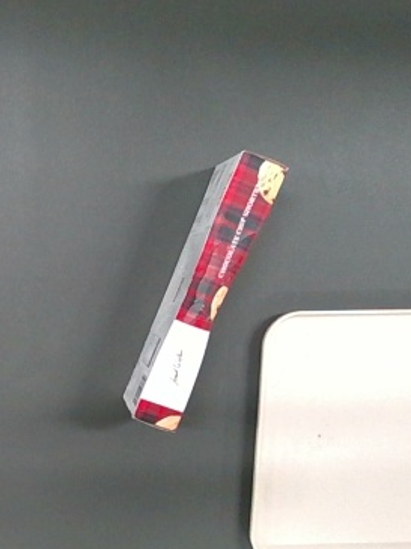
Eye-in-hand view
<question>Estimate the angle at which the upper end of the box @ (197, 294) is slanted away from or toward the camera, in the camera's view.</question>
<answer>away by 4 degrees</answer>
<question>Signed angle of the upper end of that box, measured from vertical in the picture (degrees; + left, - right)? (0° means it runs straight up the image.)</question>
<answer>-22</answer>
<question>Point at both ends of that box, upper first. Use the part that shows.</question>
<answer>(254, 154) and (145, 422)</answer>
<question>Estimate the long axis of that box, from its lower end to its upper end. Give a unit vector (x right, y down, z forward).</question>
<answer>x=0.35, y=-0.93, z=0.09</answer>
